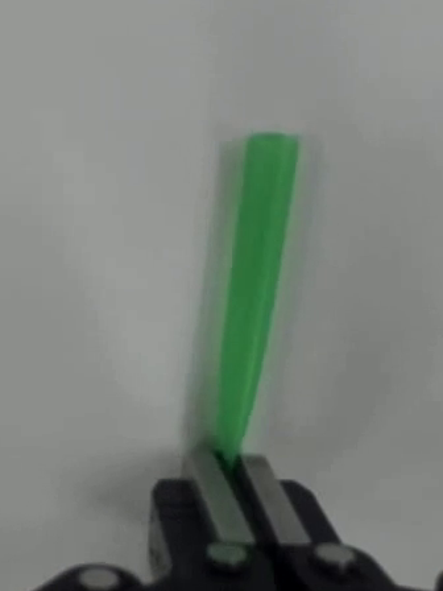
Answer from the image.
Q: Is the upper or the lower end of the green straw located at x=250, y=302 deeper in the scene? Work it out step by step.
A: Ends: lower x=226, y=463; upper x=276, y=133
Axis, upper to lower (right, down, forward): (-0.12, 0.95, 0.30)
Result: the lower end
